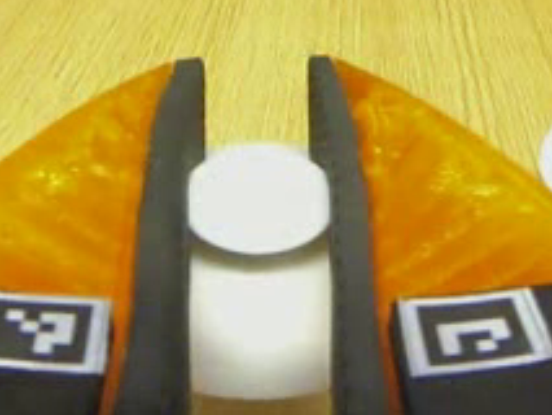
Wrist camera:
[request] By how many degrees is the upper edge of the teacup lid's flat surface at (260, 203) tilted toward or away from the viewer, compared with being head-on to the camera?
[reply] away by 39°
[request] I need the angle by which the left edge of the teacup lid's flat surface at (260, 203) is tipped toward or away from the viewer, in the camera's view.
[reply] away by 3°
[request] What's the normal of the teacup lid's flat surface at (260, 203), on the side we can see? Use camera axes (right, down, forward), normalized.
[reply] x=-0.04, y=-0.62, z=-0.79
